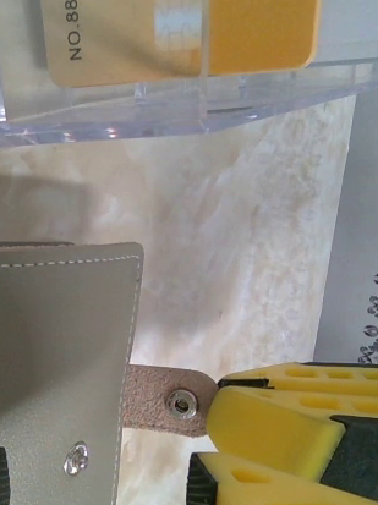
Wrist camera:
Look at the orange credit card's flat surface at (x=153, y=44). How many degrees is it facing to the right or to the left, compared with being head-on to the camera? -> Left by 9°
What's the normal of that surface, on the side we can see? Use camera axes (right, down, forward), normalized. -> (-0.09, 0.43, -0.90)
